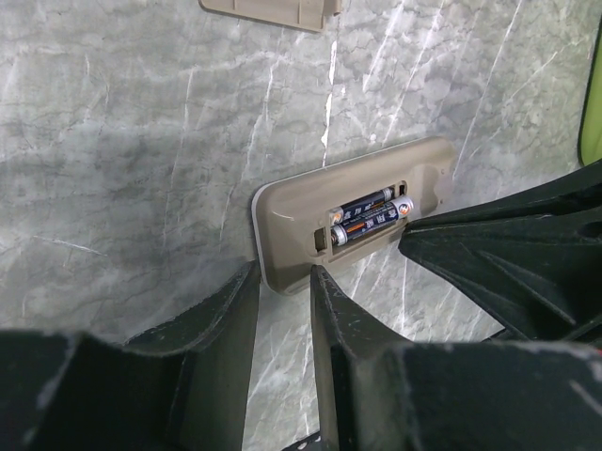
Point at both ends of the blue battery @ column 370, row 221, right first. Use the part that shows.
column 412, row 202 and column 330, row 239
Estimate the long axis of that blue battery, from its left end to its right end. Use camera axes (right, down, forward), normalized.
(0.82, -0.33, 0.47)
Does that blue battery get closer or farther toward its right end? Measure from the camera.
Farther.
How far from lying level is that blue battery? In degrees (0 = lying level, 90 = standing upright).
5°.
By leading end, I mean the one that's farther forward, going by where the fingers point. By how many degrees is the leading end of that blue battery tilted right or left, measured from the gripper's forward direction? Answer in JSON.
{"direction": "right", "degrees": 55}
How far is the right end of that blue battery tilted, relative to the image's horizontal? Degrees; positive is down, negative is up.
-24
